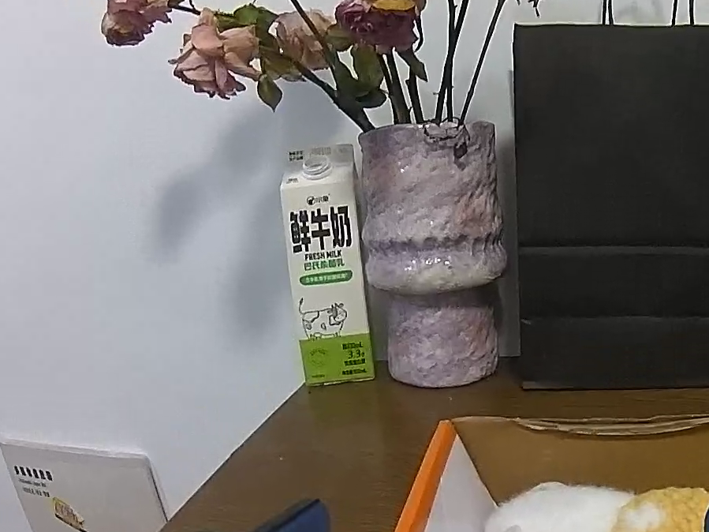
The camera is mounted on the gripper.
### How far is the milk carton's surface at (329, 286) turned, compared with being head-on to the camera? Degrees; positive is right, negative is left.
-8

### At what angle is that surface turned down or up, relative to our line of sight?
10° down

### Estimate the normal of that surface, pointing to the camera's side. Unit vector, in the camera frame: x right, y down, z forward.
x=-0.10, y=0.14, z=-0.98

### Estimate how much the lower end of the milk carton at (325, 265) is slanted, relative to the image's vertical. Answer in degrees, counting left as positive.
-6

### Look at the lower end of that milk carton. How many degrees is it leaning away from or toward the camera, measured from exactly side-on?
7° away from the camera

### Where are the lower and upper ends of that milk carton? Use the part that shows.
(340, 383) and (314, 147)

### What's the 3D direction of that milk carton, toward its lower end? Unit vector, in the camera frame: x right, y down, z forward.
x=0.11, y=0.99, z=0.12

